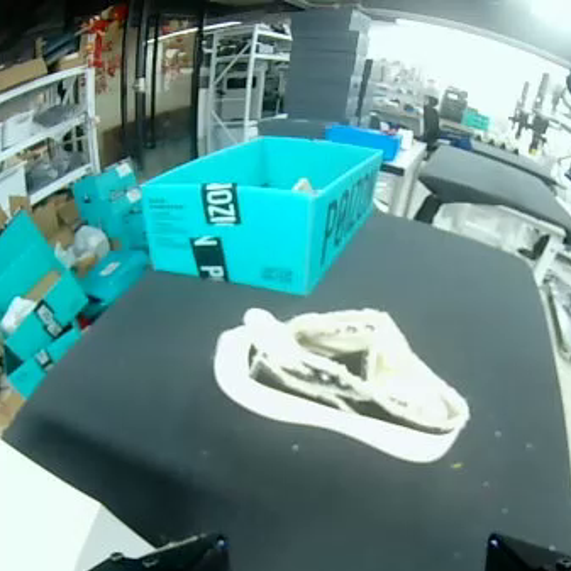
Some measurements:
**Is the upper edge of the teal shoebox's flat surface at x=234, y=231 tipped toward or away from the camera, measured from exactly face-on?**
toward

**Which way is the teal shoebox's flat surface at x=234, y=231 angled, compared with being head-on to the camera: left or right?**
left

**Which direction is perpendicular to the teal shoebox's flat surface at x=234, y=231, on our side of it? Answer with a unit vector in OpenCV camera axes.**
[-0.37, 0.50, -0.78]

